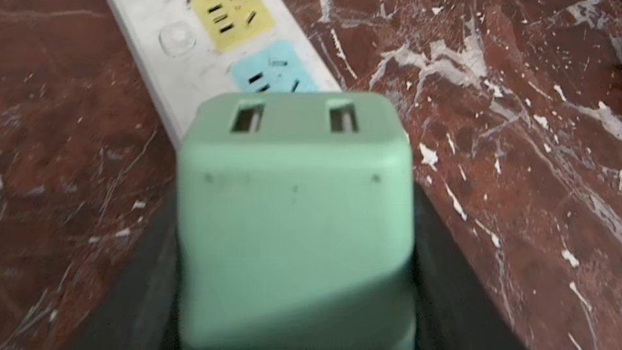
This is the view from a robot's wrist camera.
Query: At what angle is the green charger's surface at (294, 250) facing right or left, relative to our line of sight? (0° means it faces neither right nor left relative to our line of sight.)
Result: 0 deg.
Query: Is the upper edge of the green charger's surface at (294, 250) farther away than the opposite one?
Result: Nope.
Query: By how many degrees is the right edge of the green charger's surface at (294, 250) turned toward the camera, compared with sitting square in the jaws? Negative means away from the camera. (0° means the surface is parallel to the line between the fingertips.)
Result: 0
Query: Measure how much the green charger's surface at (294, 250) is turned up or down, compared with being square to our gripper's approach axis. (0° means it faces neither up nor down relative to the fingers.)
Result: 26 deg up.
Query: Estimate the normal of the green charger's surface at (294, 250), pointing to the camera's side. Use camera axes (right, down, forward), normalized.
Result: (0.03, 0.43, -0.90)
